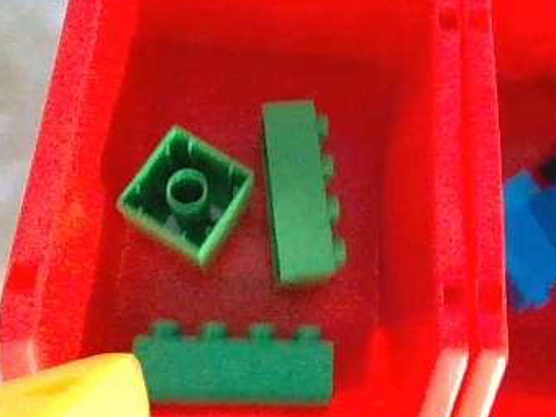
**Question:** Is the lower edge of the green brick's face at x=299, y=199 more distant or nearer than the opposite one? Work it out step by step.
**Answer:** Normal (right, down, forward): x=0.03, y=-0.26, z=-0.96
Result: nearer

